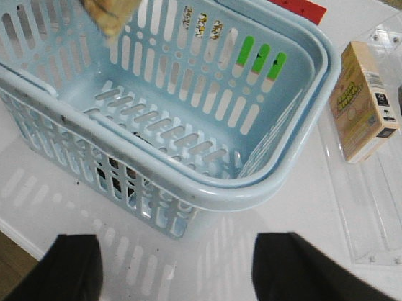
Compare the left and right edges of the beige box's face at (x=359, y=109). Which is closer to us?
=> the right edge
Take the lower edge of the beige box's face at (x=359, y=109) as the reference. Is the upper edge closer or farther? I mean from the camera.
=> farther
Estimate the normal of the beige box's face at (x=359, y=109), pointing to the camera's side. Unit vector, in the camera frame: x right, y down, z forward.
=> x=-0.98, y=-0.08, z=-0.19
